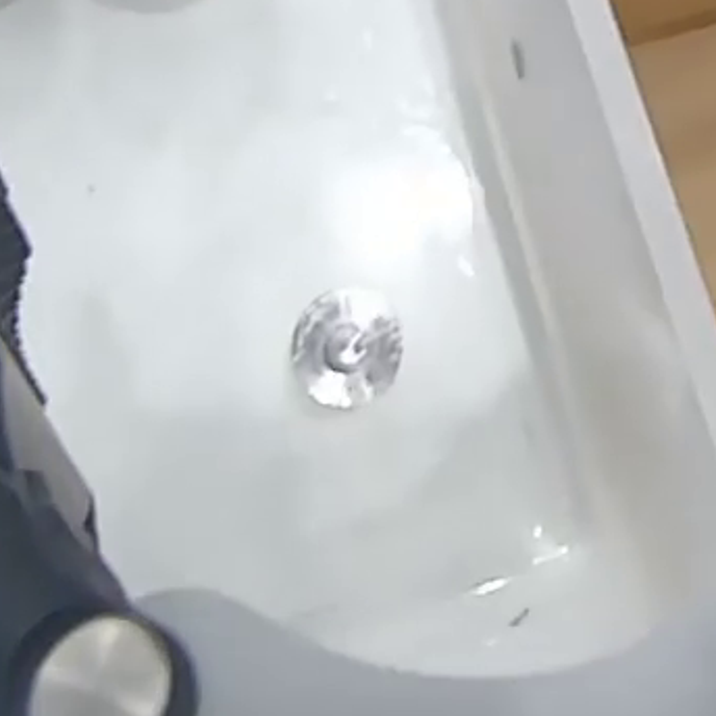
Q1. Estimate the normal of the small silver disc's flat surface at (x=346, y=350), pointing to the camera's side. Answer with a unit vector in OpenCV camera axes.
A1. [0.01, 0.03, -1.00]

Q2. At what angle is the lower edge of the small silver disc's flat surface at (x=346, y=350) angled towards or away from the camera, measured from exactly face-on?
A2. 1° away

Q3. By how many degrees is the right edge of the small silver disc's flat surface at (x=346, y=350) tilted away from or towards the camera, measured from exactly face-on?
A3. 0°

